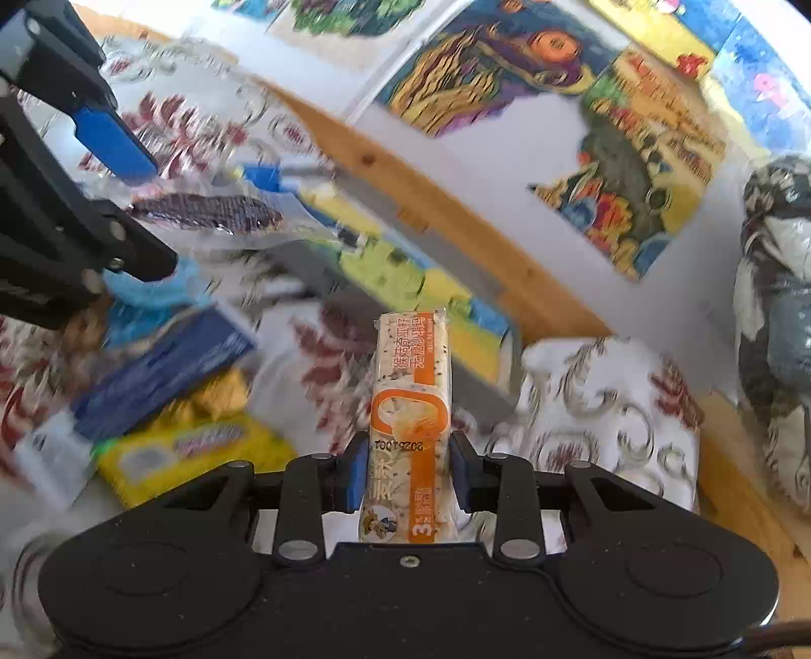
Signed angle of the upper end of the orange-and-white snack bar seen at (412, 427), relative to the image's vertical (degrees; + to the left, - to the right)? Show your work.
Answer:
Ends: upper (416, 309); lower (408, 544)
Result: -2
